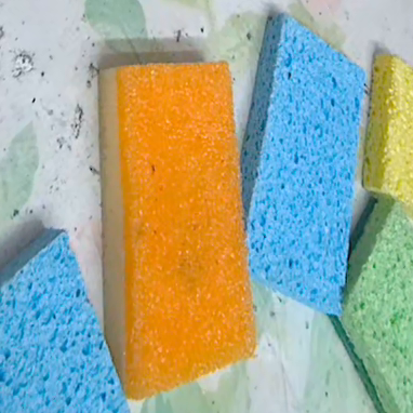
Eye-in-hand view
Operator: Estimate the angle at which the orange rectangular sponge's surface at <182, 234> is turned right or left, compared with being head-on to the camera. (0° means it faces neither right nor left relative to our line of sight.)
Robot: Right by 41 degrees
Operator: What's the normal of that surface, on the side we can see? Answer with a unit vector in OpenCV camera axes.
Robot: [0.67, 0.04, -0.74]
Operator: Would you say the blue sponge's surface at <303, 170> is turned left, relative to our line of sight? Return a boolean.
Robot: False
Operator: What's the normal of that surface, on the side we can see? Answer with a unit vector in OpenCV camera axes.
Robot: [0.68, 0.05, -0.73]
